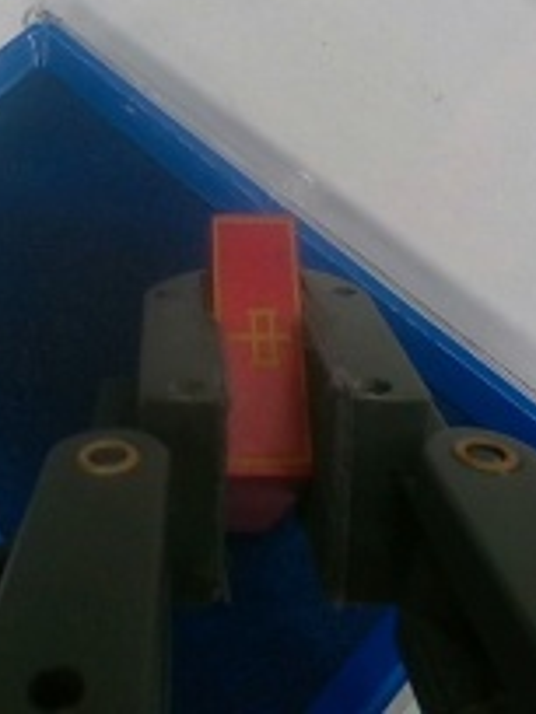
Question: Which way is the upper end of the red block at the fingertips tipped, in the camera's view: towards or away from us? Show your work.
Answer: Ends: upper [249, 213]; lower [276, 529]
Axis, lower to upper (right, down, forward): x=-0.08, y=-0.94, z=0.34
Result: Away from us

